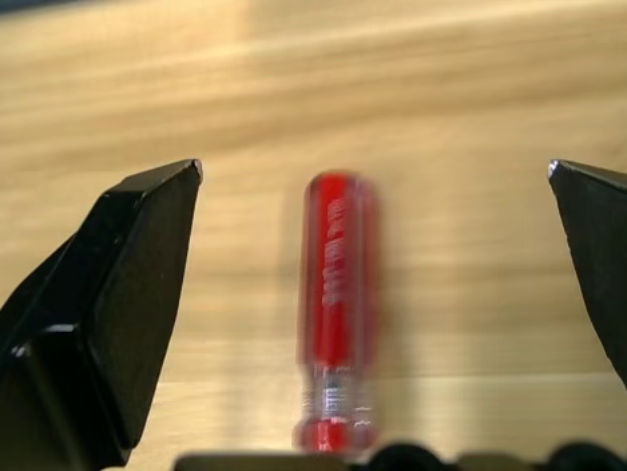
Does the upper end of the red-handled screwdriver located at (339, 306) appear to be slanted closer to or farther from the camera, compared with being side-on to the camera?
farther

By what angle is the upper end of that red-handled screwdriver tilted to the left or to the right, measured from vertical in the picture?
2° right

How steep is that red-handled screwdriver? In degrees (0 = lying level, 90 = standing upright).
2°

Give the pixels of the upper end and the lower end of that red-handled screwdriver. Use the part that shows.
(343, 172) and (334, 459)

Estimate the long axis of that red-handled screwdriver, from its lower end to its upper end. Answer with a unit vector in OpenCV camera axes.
x=0.05, y=-0.93, z=0.35

